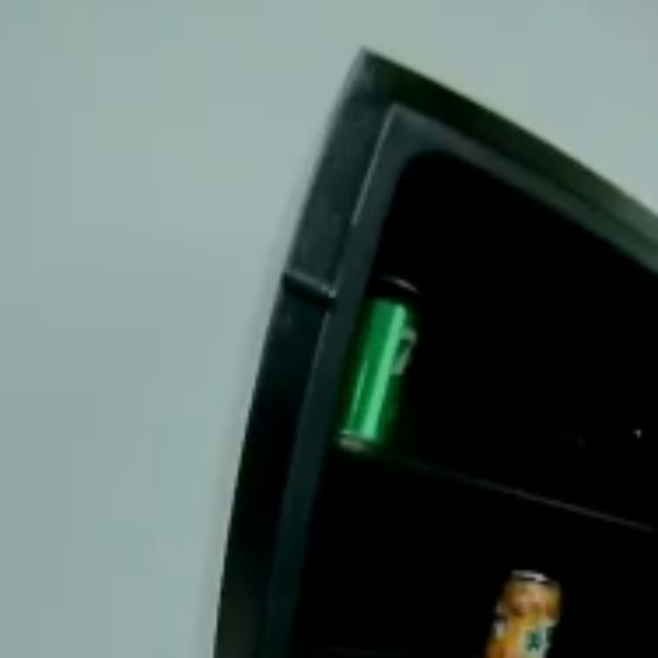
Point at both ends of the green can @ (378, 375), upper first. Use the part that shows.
(398, 297) and (360, 450)
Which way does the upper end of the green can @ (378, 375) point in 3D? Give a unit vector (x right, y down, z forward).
[0.24, -0.96, 0.12]
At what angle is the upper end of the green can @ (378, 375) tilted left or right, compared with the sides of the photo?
14° right
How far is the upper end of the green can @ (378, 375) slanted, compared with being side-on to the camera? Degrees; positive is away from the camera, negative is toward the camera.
4
